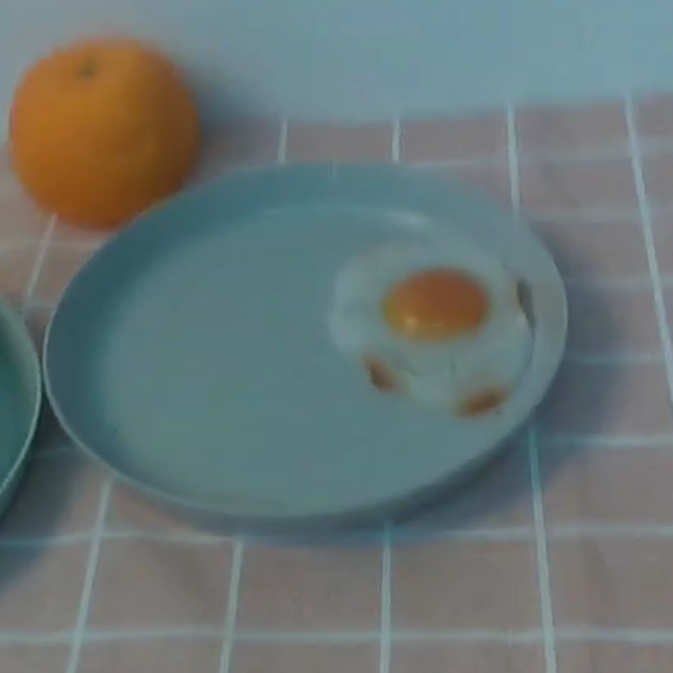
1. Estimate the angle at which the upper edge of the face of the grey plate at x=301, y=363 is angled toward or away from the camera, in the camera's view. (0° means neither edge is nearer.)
48° away from the camera
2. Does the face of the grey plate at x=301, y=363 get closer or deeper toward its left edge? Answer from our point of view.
Deeper
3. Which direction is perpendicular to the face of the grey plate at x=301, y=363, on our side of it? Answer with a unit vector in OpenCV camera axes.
x=-0.10, y=-0.75, z=-0.65
